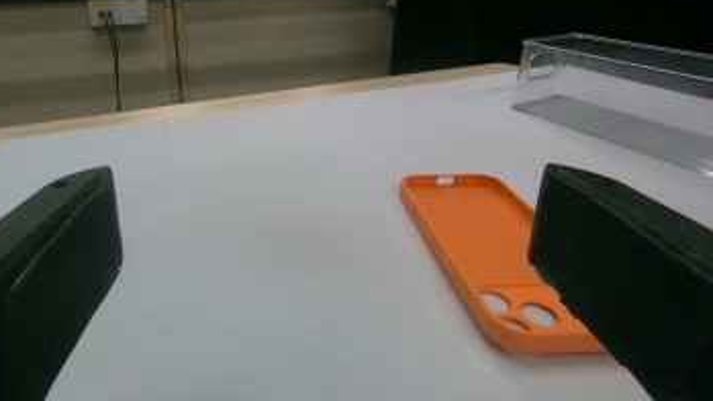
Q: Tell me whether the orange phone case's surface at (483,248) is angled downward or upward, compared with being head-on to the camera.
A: Up
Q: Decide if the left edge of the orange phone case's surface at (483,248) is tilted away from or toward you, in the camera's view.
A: Toward
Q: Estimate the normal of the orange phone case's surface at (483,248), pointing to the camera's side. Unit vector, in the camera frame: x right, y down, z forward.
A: [0.09, -0.84, -0.54]
